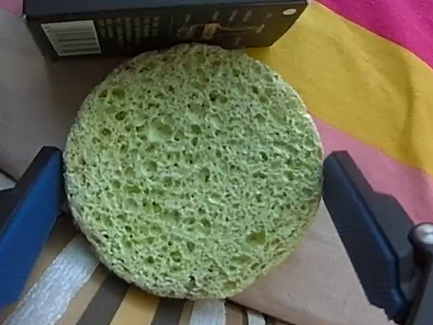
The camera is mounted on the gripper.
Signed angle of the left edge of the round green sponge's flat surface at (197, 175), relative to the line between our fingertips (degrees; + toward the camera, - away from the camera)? 4
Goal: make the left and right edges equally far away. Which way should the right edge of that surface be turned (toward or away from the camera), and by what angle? Turn it 5° toward the camera.
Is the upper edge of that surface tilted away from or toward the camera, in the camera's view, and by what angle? 2° away.
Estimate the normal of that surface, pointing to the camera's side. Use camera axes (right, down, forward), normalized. (0.13, -0.06, -0.99)
